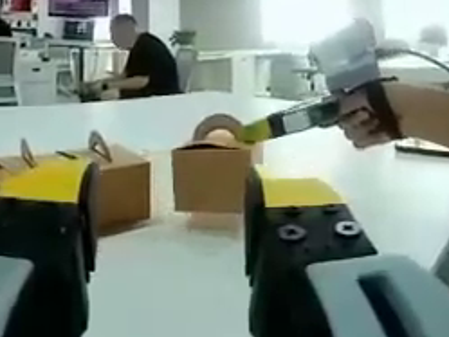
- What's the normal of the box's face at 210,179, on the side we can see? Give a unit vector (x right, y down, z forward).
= (-0.16, 0.37, -0.92)
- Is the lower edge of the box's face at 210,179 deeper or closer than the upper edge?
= deeper
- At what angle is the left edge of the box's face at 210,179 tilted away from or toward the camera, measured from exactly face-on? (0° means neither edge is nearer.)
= 12° away
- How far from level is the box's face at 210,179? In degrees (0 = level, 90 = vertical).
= 88°
